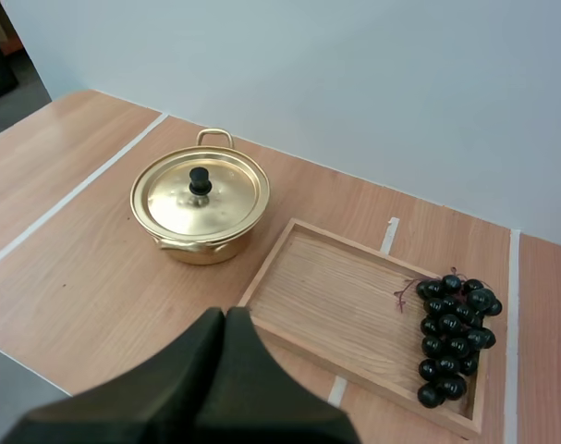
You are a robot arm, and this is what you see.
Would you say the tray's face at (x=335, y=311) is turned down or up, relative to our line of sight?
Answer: up
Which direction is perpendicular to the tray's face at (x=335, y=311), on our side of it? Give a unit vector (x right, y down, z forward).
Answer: x=0.06, y=-0.65, z=-0.76
